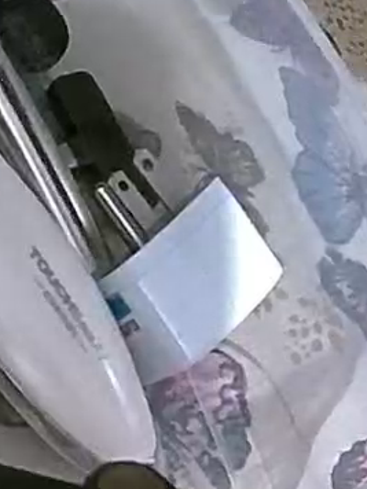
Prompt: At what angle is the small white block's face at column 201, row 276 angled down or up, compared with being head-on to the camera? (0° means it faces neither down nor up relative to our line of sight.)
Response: 6° up

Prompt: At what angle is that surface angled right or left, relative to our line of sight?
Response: 26° right

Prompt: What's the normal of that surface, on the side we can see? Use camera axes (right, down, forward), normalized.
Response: x=0.41, y=-0.13, z=-0.90

